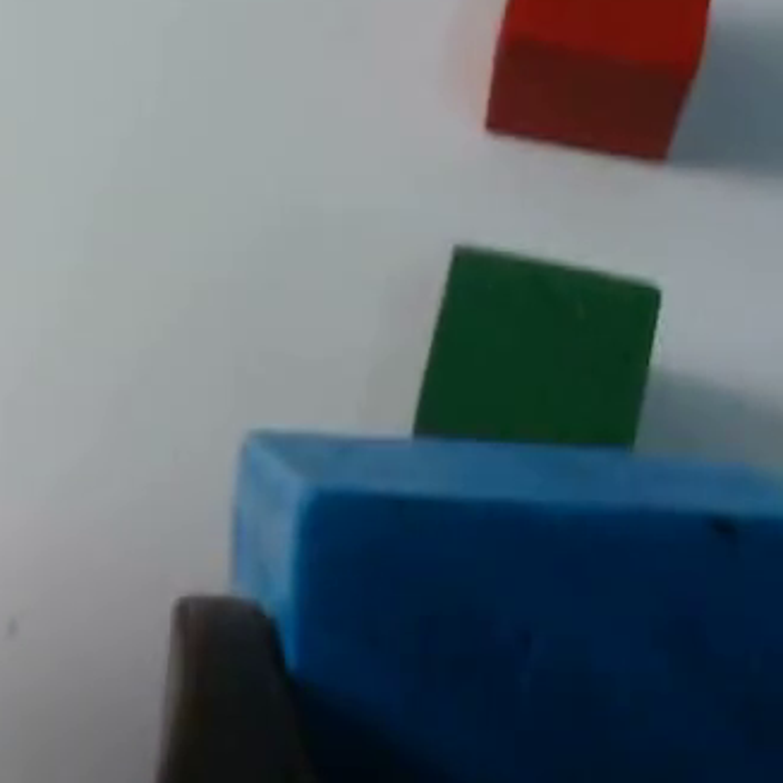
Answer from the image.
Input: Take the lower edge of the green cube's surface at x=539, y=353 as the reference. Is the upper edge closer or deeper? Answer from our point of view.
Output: Deeper
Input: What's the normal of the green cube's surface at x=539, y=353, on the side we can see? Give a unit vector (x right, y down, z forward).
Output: (0.02, -0.30, -0.95)
